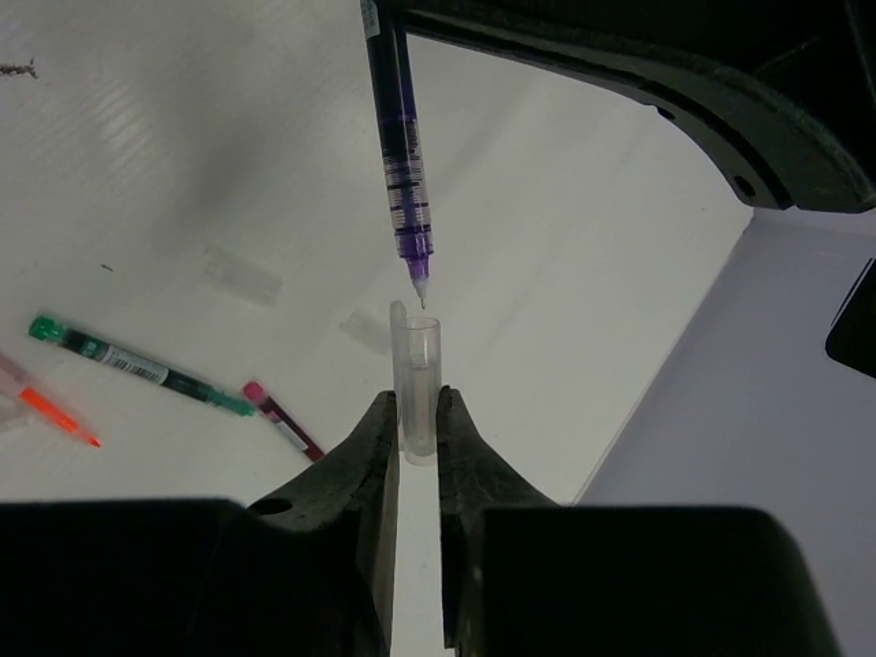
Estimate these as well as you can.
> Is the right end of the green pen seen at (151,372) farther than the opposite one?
Yep.
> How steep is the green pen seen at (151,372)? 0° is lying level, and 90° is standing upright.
2°.
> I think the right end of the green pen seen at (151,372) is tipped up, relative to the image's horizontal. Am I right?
Nope.
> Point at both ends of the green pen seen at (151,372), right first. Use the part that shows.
(254,413) and (32,324)
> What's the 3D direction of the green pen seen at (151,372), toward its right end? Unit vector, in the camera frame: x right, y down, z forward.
[0.51, 0.42, 0.75]
